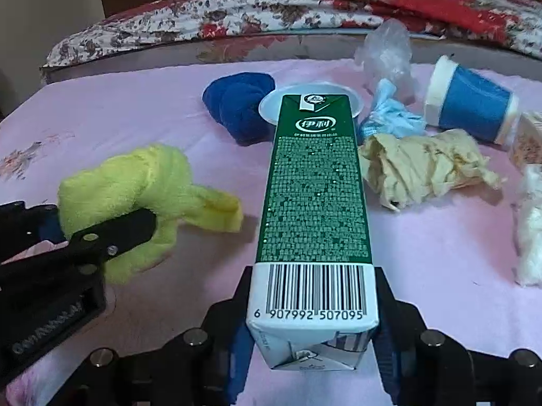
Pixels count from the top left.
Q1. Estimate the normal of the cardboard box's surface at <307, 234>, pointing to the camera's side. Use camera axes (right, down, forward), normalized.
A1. [-0.14, -0.68, -0.72]

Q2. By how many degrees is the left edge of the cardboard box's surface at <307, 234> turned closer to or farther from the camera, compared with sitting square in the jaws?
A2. Farther from the camera by 3°

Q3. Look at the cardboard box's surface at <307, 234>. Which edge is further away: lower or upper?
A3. The upper edge

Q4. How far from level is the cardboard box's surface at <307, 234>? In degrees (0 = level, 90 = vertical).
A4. 3°

